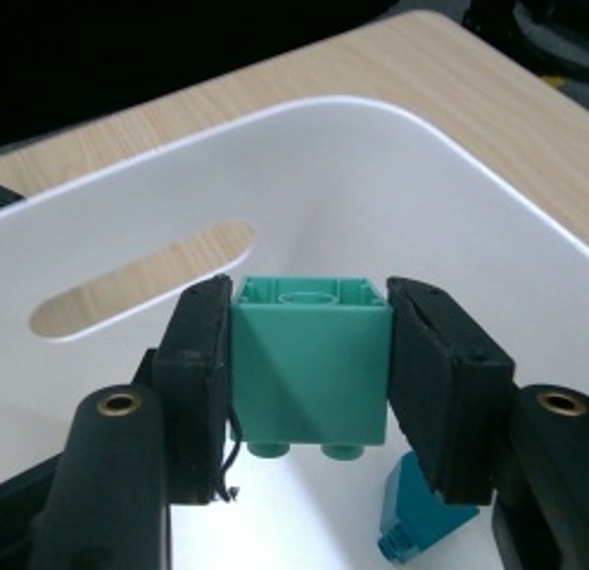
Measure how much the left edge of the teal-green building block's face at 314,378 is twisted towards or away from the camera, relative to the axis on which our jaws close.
Away from the camera by 4°
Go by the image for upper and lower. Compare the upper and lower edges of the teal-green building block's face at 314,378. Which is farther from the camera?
The lower edge
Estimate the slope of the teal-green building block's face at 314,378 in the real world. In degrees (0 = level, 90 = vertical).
47°
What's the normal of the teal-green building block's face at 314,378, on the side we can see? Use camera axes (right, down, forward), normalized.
x=-0.01, y=0.19, z=-0.98
